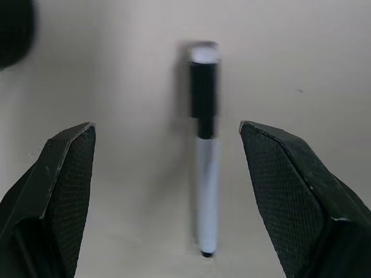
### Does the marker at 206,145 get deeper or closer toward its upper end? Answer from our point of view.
Closer.

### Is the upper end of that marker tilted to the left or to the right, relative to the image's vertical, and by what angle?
2 degrees left.

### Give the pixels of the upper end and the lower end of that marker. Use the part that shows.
201,42 and 210,257

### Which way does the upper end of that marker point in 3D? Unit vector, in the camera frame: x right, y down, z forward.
[-0.06, -0.85, -0.52]

